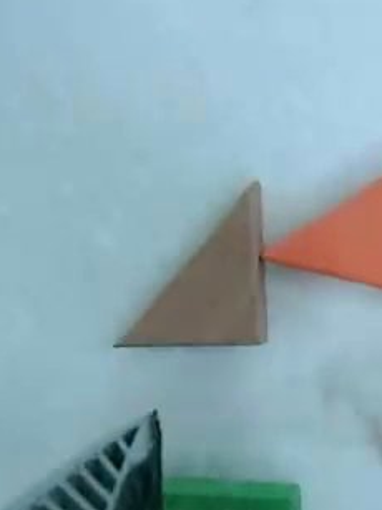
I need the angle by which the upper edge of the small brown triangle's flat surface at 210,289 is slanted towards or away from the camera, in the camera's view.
5 degrees away from the camera

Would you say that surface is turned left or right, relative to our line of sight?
Left

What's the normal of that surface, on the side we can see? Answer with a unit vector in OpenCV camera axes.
(-0.44, -0.12, -0.89)

